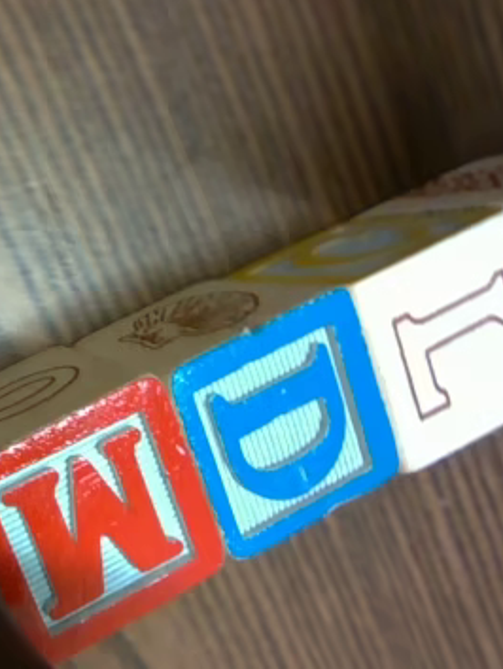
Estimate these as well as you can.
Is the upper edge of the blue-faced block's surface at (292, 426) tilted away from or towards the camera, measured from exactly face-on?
Towards
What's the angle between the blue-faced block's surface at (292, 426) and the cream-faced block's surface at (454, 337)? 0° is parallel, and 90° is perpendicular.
1 degree
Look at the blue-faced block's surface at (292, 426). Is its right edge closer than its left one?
No
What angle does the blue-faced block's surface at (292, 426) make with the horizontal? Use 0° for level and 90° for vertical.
3 degrees
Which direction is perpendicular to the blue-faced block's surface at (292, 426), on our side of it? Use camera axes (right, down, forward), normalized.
[0.59, 0.08, -0.80]
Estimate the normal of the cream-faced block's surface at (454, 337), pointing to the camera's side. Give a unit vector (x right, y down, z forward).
[0.58, 0.07, -0.81]
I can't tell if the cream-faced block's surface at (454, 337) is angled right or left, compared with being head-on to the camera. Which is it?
Right
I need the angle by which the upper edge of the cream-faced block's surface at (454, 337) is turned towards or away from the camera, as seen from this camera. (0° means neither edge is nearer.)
Towards by 7 degrees
